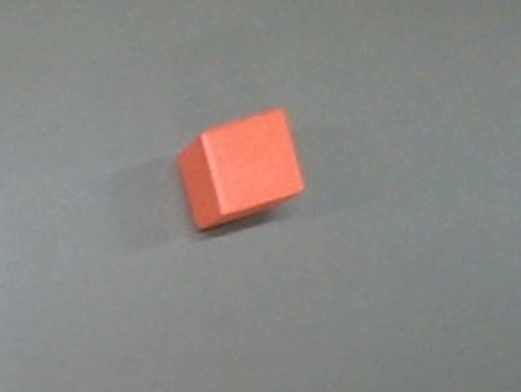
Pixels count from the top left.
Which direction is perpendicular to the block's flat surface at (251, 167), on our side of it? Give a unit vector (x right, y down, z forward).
[0.39, -0.18, -0.90]
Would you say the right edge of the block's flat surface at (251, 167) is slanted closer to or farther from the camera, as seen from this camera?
Farther.
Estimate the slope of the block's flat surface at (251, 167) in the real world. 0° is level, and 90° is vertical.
2 deg.
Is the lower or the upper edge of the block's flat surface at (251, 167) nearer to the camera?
Lower.
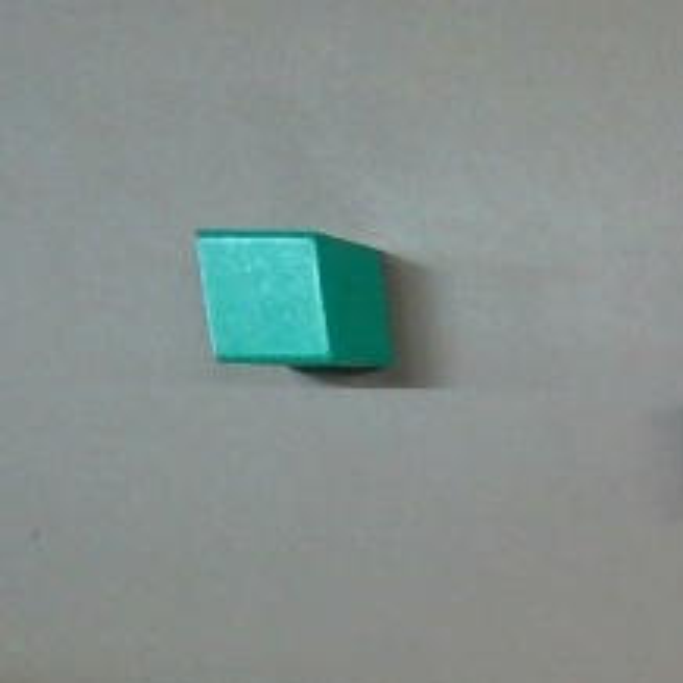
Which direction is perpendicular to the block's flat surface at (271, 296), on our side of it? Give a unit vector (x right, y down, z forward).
[-0.45, -0.05, -0.89]
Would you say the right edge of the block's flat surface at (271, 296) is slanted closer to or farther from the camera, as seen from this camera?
Closer.
